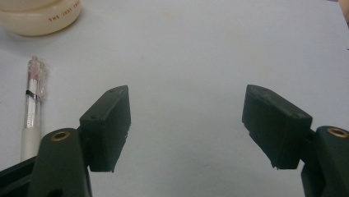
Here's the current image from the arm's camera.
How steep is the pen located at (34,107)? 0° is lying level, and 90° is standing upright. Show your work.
Ends: upper (39,57); lower (28,159)
Axis, lower to upper (right, down, forward): [-0.31, -0.81, 0.50]
Up: [0.03, -0.57, -0.82]
Result: 2 degrees
